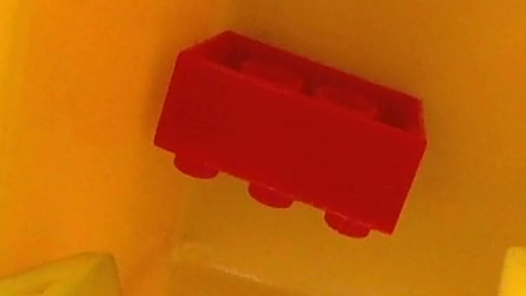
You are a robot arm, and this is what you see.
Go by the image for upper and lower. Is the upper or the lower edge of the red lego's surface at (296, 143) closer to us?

The upper edge.

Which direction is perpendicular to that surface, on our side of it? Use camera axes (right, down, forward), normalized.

[-0.12, 0.29, -0.95]

